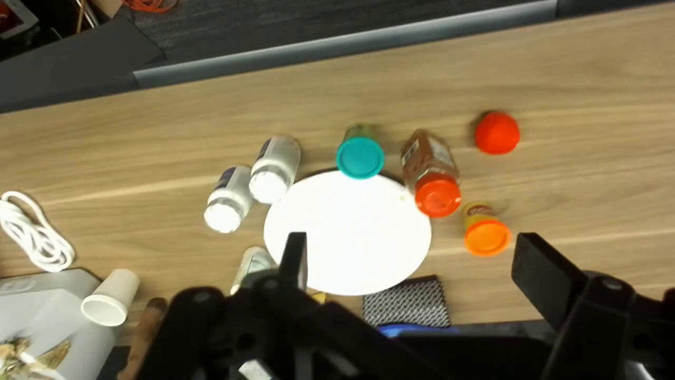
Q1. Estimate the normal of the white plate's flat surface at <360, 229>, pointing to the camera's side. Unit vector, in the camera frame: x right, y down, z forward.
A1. (-0.07, 0.56, -0.82)

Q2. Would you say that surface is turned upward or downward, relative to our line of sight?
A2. down

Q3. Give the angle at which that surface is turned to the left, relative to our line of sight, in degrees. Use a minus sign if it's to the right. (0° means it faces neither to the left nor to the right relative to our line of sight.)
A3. 1

